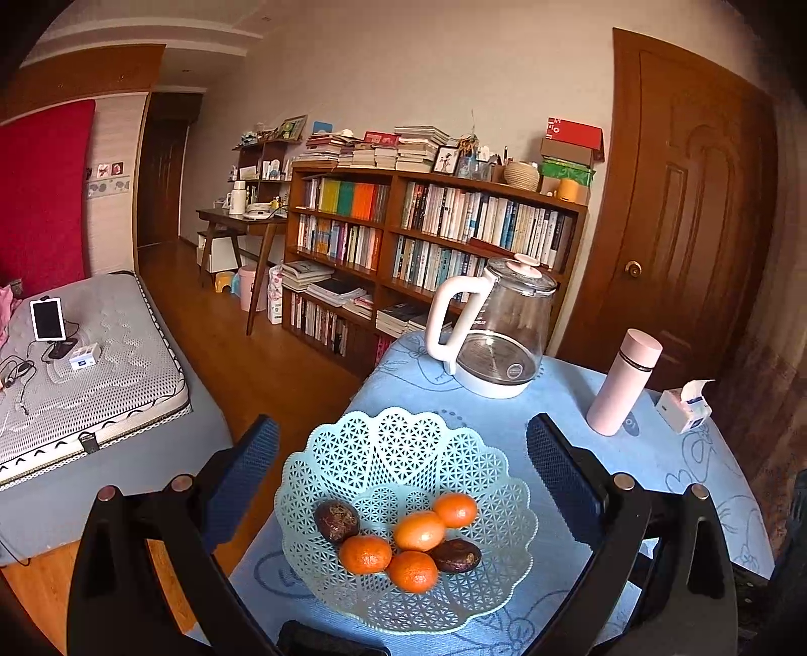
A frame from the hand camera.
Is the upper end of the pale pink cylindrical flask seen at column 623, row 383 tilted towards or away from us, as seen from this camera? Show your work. Ends: upper column 646, row 333; lower column 597, row 432
Axis, lower to upper (right, down, forward): (0.13, -0.89, -0.43)
Result: Towards us
